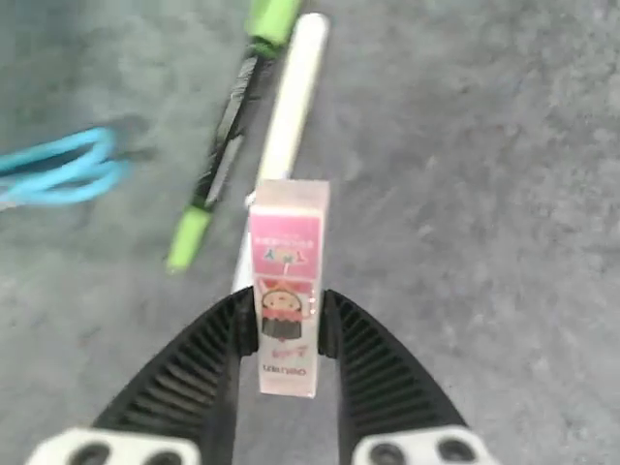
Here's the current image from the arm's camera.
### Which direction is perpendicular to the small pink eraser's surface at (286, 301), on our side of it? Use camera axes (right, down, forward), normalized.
[-0.07, 0.56, -0.82]

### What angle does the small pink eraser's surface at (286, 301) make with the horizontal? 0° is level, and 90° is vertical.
26 degrees.

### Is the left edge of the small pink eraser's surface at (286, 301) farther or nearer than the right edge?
Farther.

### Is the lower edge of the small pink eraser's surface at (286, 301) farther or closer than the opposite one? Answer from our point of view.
Farther.

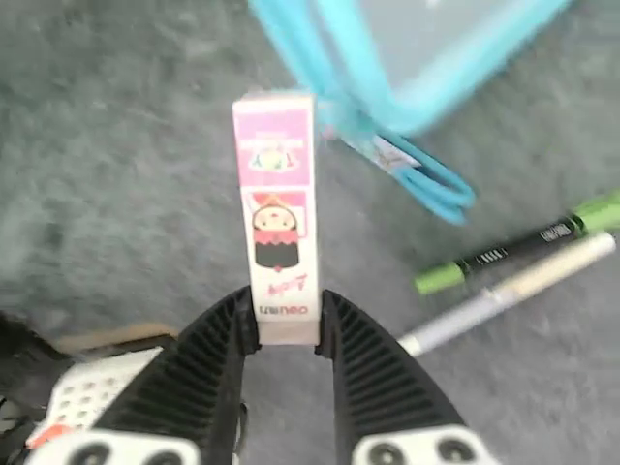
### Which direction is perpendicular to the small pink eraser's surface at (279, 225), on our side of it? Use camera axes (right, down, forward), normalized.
[0.00, 0.39, -0.92]

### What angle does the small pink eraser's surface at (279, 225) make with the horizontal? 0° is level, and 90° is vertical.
10 degrees.

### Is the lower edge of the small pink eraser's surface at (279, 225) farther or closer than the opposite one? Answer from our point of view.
Farther.

